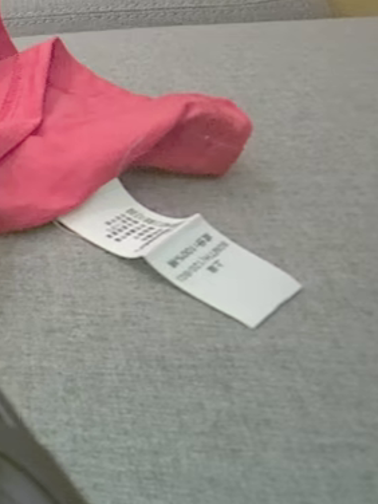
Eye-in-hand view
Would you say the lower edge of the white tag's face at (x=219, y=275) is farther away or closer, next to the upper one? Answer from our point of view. closer
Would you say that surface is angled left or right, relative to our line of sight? right
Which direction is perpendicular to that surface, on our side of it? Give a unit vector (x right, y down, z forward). [0.25, -0.73, -0.64]
